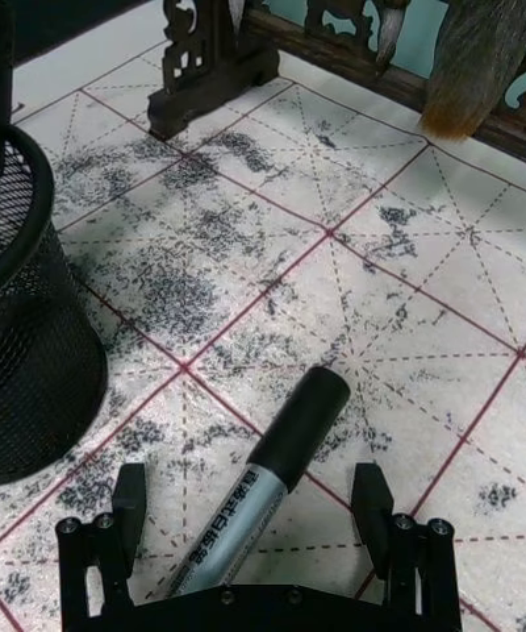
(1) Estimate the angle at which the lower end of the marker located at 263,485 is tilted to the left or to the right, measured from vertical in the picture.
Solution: 32 deg left
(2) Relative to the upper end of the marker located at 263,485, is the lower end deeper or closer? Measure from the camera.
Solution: closer
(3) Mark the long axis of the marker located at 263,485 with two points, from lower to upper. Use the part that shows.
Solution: 184,609 and 333,372
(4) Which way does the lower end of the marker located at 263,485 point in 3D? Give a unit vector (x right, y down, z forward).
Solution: x=-0.53, y=0.70, z=-0.49
